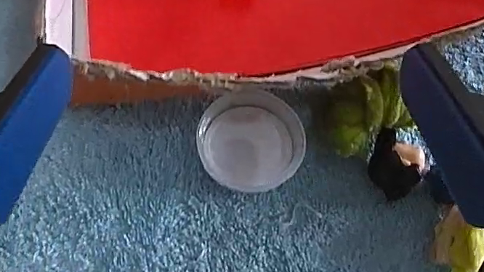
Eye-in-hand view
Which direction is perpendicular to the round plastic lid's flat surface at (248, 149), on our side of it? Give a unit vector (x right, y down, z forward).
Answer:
[0.04, -0.31, -0.95]
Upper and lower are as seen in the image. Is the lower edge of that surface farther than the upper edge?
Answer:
no
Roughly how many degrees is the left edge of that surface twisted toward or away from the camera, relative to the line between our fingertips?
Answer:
1° toward
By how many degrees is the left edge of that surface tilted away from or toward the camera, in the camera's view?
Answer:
3° toward
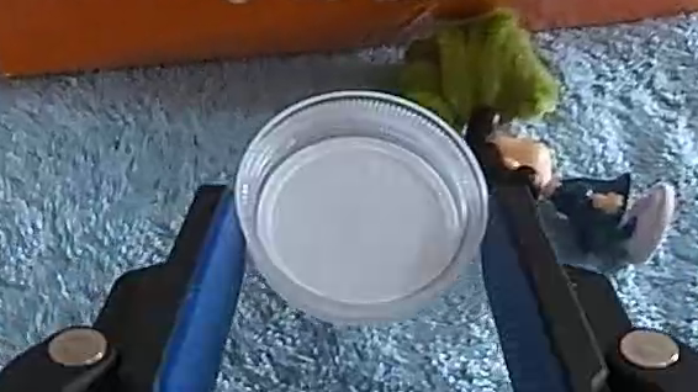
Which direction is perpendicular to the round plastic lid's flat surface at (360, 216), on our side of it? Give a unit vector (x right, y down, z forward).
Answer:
[0.09, -0.33, -0.94]
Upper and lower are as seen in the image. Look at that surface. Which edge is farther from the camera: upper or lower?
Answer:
upper
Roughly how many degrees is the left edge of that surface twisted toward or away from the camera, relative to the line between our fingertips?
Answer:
5° toward
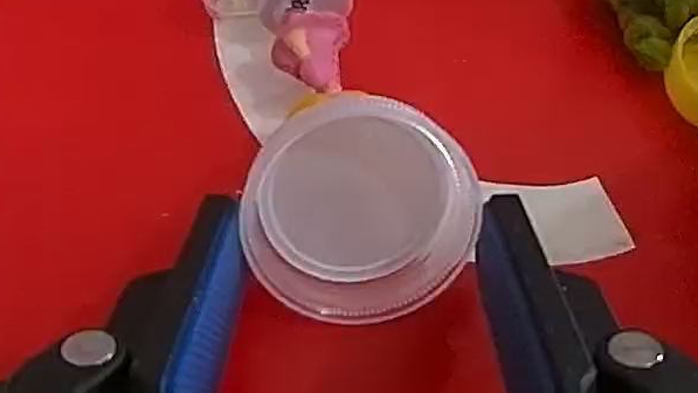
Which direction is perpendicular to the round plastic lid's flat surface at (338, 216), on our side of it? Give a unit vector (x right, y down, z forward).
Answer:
[0.03, 0.05, -1.00]
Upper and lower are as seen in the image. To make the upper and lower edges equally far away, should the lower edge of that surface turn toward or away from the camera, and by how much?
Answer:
turn it 5° toward the camera
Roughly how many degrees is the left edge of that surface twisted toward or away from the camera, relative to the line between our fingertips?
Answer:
2° toward
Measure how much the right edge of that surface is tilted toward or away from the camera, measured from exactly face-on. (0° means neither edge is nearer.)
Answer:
1° away
